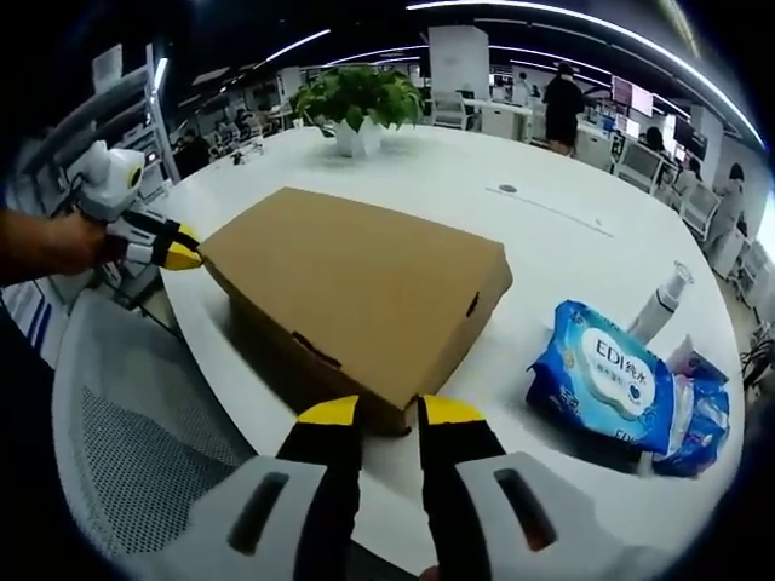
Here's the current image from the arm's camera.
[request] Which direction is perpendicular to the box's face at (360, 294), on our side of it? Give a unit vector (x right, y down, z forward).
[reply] [-0.11, -0.67, -0.74]
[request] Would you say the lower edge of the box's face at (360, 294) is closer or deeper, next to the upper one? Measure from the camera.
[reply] Closer
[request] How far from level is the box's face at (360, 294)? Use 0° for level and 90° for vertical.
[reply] 2°
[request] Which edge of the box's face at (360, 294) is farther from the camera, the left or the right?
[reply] Left
